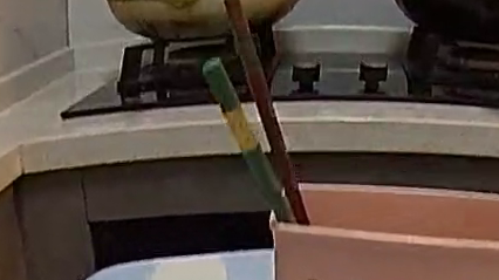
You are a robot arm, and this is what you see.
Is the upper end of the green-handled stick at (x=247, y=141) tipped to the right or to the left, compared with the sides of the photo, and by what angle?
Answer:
26° left.
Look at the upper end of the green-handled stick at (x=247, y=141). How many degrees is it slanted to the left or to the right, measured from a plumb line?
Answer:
23° left.
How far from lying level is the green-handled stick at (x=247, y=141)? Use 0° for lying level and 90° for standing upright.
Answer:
65°.
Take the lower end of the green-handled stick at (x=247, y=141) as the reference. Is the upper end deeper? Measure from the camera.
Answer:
No.
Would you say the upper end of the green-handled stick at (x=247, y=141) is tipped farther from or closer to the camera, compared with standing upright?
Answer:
Closer.
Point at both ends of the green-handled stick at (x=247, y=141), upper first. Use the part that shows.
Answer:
(x=208, y=59) and (x=287, y=224)
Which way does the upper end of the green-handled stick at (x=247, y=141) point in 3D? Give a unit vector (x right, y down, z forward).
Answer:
x=-0.40, y=-0.83, z=-0.39
